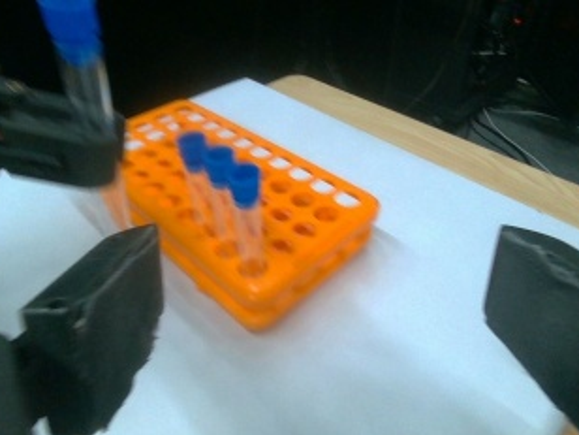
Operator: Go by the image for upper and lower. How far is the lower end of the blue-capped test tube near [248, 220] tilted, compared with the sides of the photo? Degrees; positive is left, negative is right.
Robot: -6
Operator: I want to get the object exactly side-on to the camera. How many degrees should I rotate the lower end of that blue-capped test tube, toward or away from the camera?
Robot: turn it 47° toward the camera
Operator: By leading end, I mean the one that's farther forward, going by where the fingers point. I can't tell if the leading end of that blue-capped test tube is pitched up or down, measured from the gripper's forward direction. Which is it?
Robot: down
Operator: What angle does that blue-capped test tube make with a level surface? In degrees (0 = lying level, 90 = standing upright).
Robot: 85°
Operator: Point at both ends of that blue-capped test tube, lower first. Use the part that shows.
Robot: [253, 276] and [242, 164]
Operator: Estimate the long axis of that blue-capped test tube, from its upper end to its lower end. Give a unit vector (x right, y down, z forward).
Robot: [-0.01, 0.70, 0.71]
